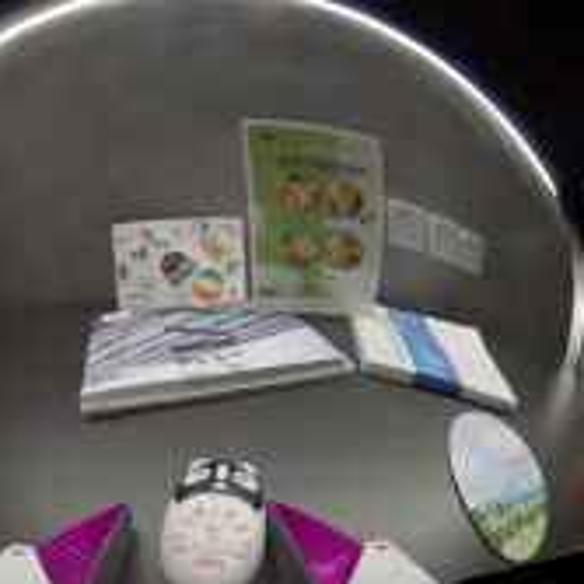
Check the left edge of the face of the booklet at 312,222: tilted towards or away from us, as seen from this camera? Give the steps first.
Normal (right, down, forward): (0.17, 0.30, -0.94)
Result: Towards.
